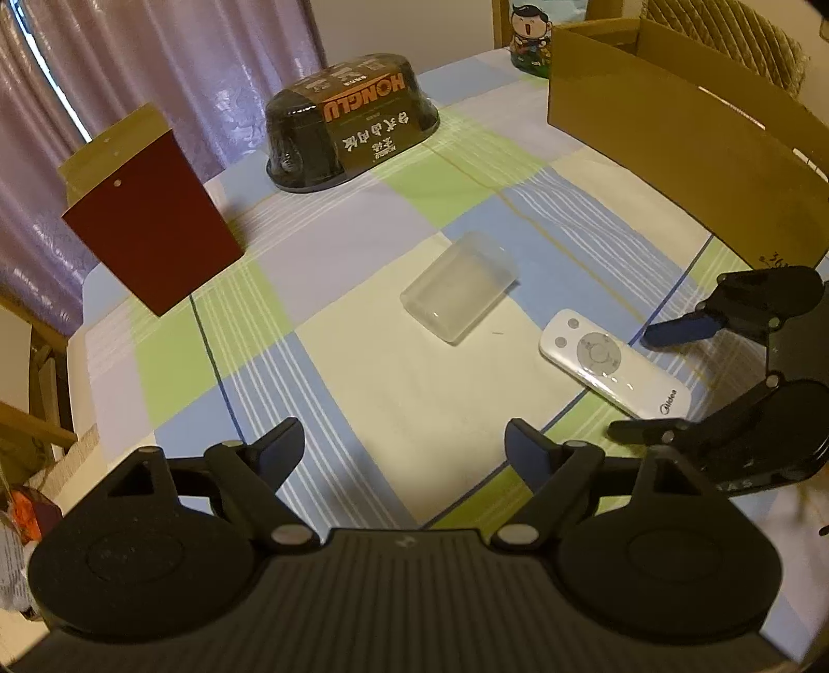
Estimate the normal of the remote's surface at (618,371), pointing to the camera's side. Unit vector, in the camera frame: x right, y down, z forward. x=-0.13, y=-0.48, z=-0.87
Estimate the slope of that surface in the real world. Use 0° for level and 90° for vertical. 1 degree
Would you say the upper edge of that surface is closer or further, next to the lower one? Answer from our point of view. Further
